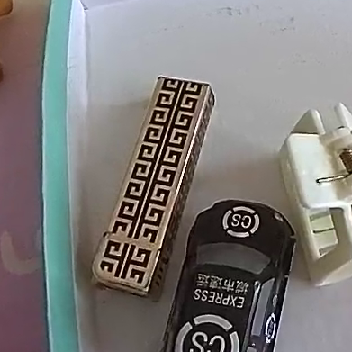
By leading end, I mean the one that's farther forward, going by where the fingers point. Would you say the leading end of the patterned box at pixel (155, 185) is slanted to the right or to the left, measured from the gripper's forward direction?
right
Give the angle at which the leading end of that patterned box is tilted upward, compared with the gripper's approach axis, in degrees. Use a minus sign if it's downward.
35
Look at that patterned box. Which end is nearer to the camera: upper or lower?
lower
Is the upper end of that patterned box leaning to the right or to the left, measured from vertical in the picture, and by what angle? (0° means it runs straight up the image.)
17° right
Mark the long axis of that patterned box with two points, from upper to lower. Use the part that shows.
(187, 77) and (122, 293)
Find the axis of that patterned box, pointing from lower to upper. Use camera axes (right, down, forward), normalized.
x=0.25, y=-0.90, z=0.35
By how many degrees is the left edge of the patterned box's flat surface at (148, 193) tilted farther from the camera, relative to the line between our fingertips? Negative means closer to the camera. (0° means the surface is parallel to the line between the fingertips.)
7
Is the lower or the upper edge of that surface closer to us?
lower
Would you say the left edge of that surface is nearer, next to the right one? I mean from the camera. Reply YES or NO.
NO
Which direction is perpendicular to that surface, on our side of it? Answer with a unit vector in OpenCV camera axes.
x=-0.15, y=-0.39, z=-0.91
